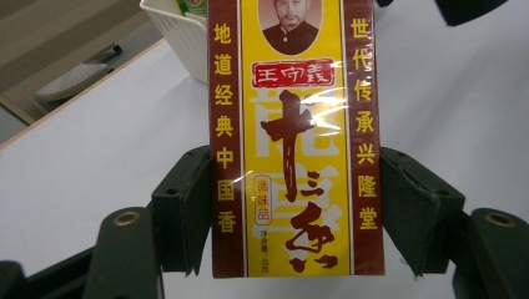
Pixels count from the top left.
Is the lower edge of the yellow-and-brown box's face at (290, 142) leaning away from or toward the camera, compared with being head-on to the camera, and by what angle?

toward by 2 degrees

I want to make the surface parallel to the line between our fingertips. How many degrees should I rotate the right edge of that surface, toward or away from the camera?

turn it away from the camera by 3 degrees

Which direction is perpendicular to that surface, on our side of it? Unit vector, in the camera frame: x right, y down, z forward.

(-0.05, -0.02, -1.00)

